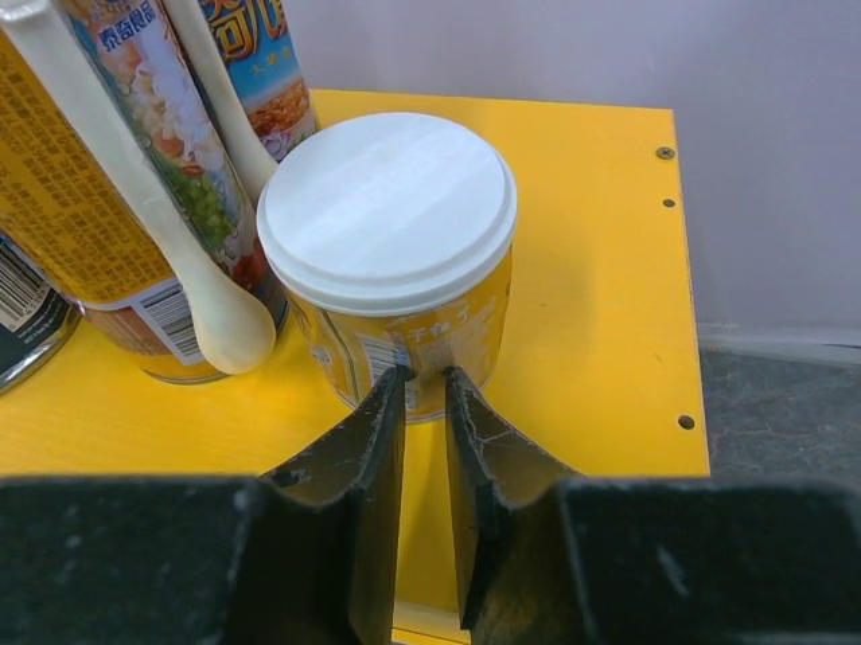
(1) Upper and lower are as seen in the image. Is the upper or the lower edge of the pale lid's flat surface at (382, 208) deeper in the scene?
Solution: Upper.
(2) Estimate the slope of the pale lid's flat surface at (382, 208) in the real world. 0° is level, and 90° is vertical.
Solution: 3°.
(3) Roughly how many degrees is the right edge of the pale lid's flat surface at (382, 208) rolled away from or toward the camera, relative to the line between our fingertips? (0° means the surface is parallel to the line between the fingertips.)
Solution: 2° toward.
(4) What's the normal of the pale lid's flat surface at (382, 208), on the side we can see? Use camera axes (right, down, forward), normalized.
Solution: x=-0.02, y=-0.54, z=-0.84
